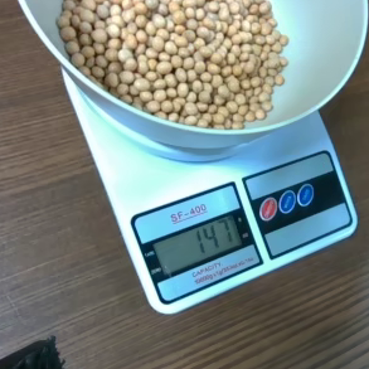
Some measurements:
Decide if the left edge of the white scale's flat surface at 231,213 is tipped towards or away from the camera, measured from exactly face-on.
Towards
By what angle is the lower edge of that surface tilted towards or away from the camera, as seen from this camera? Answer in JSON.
{"direction": "towards", "degrees": 5}
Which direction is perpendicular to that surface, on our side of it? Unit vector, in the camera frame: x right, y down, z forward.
x=0.17, y=-0.14, z=-0.97
